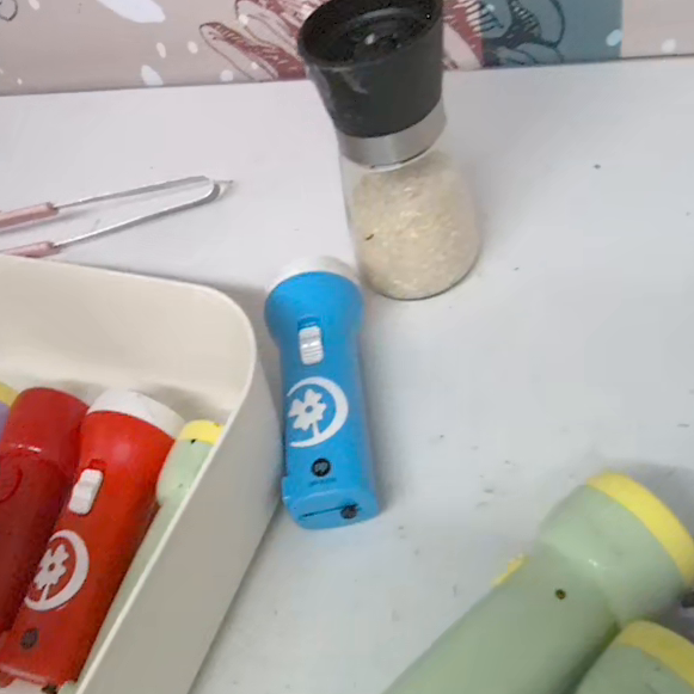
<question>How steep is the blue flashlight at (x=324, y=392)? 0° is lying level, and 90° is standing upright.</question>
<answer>7°</answer>
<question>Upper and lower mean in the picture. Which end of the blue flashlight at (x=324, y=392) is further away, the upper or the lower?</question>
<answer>upper</answer>
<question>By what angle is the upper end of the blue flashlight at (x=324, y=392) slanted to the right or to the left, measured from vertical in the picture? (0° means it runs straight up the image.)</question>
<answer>4° left</answer>
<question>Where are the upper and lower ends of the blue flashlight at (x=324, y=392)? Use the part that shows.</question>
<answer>(x=316, y=260) and (x=333, y=527)</answer>
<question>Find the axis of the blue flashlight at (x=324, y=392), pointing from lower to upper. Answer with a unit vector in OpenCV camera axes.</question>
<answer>(-0.07, -0.80, 0.59)</answer>
